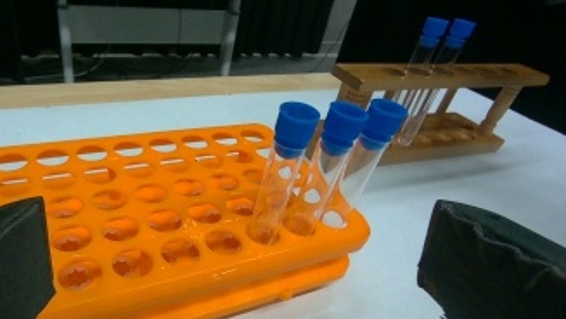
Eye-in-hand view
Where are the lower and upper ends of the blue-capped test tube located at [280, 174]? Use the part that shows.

[258, 243] and [301, 103]

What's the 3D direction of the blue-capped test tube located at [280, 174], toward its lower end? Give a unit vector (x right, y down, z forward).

[-0.23, 0.78, 0.58]

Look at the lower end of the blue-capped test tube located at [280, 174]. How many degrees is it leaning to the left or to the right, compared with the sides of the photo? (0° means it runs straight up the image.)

To the left by 17 degrees.

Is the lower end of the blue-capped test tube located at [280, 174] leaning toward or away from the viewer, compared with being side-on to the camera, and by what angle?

Away from the viewer by 39 degrees.

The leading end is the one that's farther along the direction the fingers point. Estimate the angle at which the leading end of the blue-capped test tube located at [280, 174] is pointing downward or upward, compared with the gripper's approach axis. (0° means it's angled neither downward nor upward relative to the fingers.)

Downward by 64 degrees.

